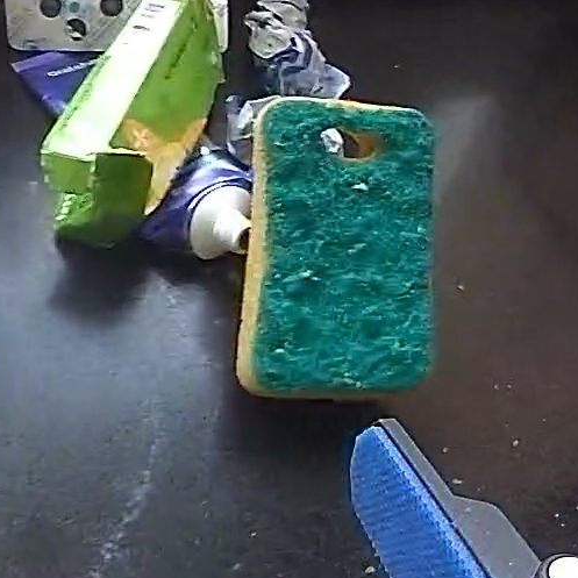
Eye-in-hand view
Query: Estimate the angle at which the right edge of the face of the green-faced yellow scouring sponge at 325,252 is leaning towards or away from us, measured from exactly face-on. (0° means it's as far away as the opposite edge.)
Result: Away by 19°
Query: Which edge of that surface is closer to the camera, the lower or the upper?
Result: Lower
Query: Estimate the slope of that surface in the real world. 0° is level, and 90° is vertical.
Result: 27°
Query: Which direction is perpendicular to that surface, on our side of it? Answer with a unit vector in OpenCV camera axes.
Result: [0.27, -0.10, -0.96]
